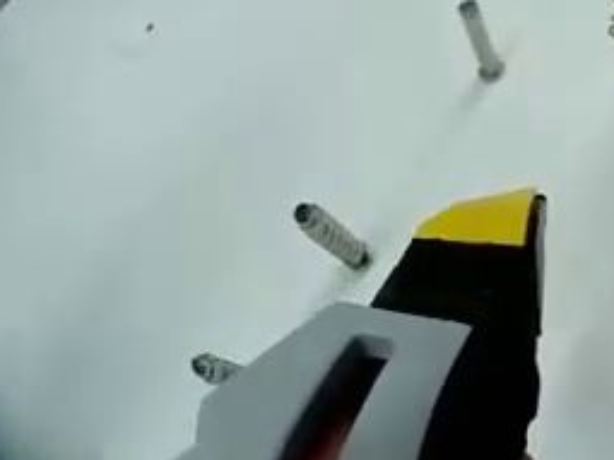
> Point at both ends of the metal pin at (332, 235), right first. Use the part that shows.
(368, 264) and (296, 206)
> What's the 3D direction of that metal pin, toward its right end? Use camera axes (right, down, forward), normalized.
(0.52, 0.40, 0.75)
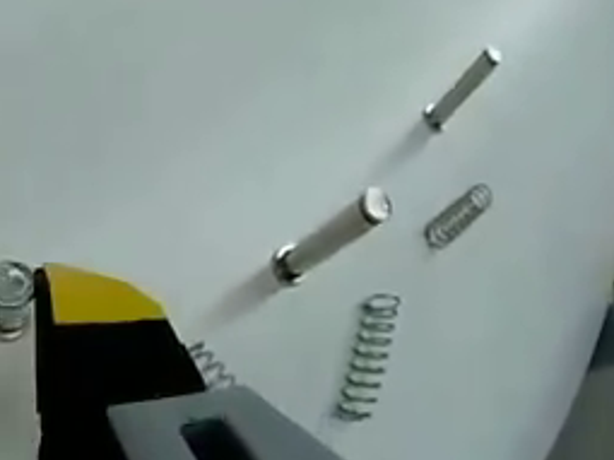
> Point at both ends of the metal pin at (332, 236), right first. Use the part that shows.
(387, 196) and (274, 273)
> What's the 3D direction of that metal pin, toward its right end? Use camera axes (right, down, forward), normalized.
(0.52, -0.36, -0.78)
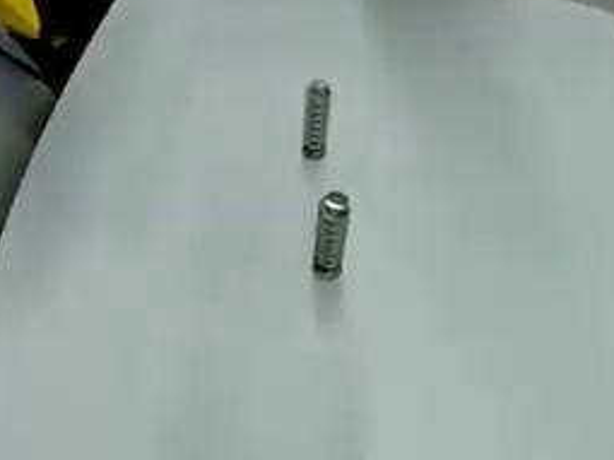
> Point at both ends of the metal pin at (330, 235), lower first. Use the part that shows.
(325, 278) and (336, 192)
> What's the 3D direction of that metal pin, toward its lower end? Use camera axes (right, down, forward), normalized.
(-0.04, 0.64, 0.76)
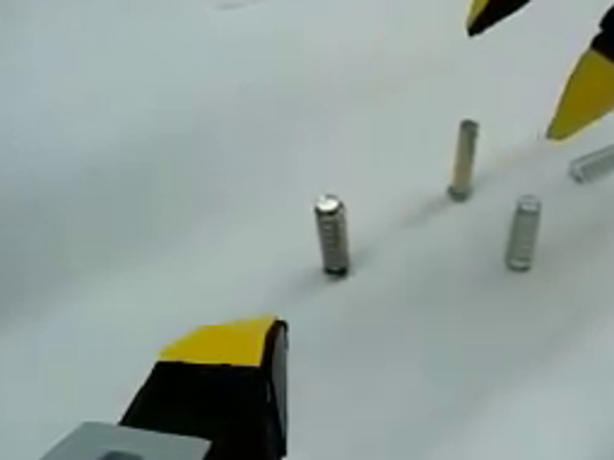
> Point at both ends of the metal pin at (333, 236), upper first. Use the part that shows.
(328, 195) and (339, 276)
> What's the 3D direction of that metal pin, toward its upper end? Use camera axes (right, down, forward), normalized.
(-0.11, -0.65, -0.75)
